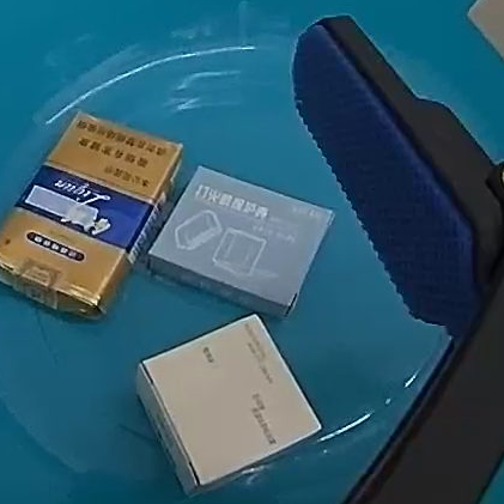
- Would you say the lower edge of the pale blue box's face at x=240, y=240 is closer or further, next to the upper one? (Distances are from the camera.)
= Closer.
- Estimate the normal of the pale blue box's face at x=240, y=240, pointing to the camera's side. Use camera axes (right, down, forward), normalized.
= (0.10, -0.37, -0.92)
